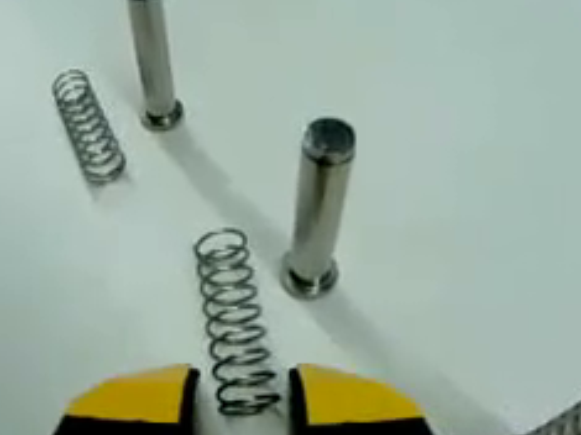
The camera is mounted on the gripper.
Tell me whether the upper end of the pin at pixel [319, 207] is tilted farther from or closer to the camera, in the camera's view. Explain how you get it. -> Ends: upper [332, 118]; lower [304, 295]
Axis, lower to upper (right, down, forward): x=0.05, y=-0.59, z=-0.81
Result: Closer
